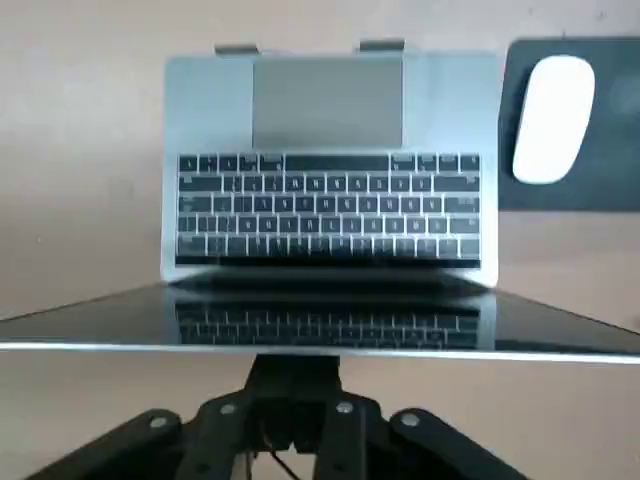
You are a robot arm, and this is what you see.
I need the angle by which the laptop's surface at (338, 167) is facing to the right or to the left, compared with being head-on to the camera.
to the left by 2 degrees
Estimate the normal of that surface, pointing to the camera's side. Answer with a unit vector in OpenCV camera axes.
[-0.08, 0.00, -1.00]
